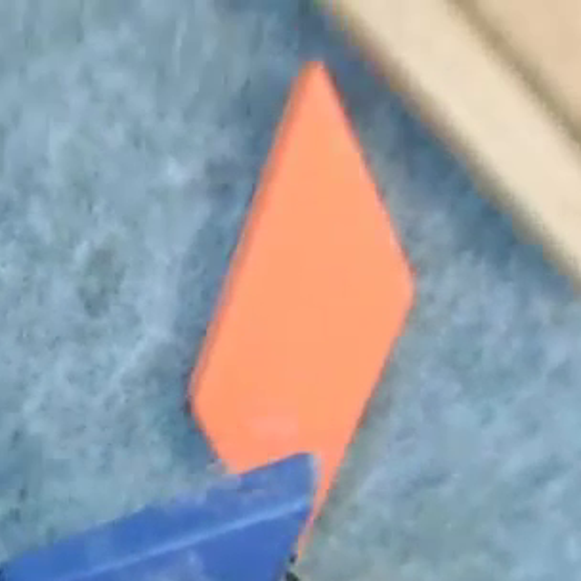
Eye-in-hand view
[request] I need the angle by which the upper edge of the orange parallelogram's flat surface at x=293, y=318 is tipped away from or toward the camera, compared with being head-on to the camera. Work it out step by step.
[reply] Normal (right, down, forward): (0.24, 0.25, -0.94)
Result: toward the camera by 17 degrees
